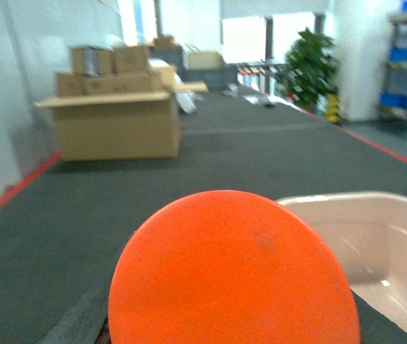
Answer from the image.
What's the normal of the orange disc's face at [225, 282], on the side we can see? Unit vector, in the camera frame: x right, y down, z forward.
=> [-0.01, -0.23, -0.97]
